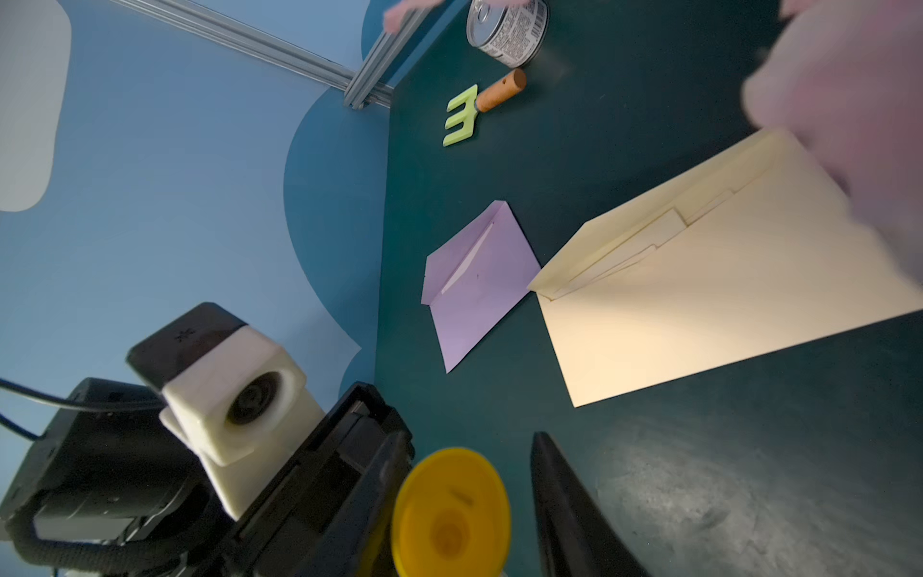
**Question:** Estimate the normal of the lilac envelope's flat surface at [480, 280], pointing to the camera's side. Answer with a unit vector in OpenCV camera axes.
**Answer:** [-0.80, -0.04, -0.60]

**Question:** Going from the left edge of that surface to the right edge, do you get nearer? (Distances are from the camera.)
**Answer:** Yes.

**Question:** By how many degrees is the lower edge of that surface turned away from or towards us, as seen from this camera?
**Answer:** Towards by 5°.

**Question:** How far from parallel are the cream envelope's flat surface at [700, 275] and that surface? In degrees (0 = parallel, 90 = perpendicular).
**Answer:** 0°.

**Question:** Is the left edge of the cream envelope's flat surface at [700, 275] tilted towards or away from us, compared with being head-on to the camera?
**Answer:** Away.

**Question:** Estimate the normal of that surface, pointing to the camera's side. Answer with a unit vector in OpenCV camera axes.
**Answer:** [-0.80, -0.05, -0.60]

